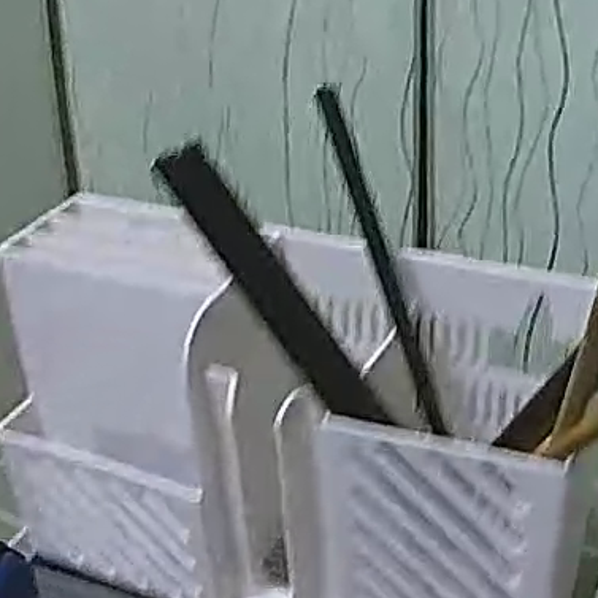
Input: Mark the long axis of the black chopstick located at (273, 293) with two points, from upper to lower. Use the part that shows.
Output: (173, 148) and (375, 437)
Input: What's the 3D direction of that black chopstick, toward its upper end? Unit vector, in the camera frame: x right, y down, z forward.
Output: x=-0.54, y=-0.77, z=-0.33
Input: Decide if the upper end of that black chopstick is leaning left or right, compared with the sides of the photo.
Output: Left.
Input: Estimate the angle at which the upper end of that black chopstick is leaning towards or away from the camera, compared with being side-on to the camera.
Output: Towards by 19 degrees.
